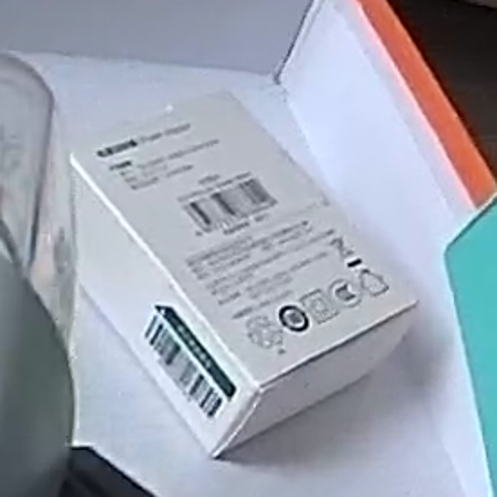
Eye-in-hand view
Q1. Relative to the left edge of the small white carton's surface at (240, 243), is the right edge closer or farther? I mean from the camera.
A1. farther

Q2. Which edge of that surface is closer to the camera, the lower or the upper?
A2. lower

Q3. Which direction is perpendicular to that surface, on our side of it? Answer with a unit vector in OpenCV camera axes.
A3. (0.39, -0.65, -0.65)

